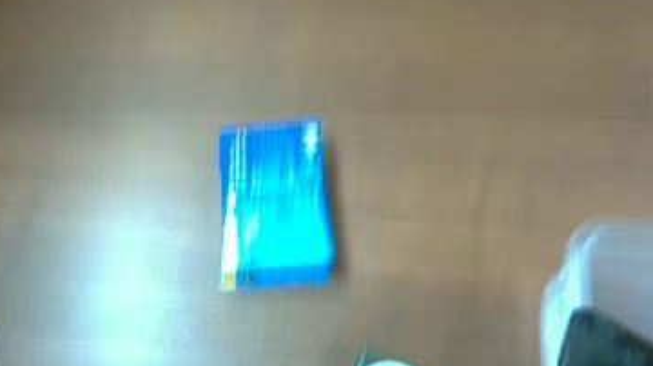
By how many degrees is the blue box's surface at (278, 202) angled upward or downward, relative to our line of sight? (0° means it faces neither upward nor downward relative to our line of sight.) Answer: Up by 21°
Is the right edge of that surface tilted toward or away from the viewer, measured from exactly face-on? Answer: Toward
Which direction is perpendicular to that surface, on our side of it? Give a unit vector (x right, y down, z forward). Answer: (-0.08, -0.39, -0.92)
